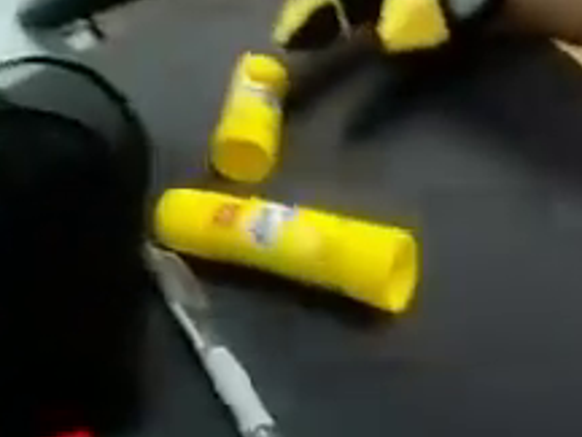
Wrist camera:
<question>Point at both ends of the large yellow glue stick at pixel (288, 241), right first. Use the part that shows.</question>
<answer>(418, 276) and (155, 216)</answer>
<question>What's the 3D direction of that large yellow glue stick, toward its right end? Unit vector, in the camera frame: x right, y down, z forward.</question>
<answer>(0.85, 0.15, -0.51)</answer>
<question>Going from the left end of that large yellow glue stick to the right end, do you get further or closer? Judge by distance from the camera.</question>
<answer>closer</answer>
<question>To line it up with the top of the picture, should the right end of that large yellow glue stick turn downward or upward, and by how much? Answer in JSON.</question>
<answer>{"turn": "up", "degrees": 13}</answer>
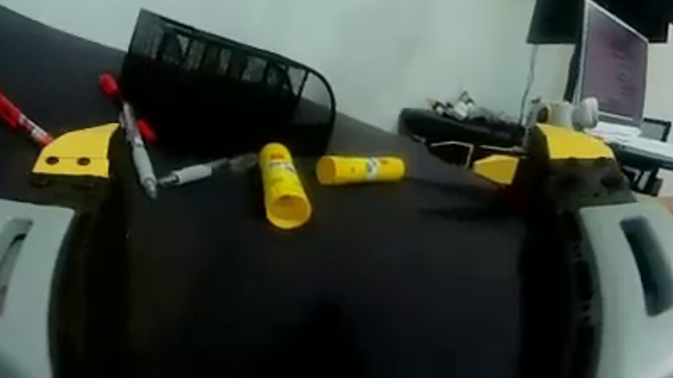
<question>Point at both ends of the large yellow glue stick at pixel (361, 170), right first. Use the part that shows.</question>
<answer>(404, 168) and (317, 170)</answer>
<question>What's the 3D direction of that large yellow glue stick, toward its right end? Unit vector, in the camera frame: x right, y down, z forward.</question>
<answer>(0.74, -0.03, 0.67)</answer>
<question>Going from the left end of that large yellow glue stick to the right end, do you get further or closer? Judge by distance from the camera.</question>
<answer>further</answer>
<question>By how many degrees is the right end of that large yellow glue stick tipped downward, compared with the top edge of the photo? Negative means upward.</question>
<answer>-1</answer>
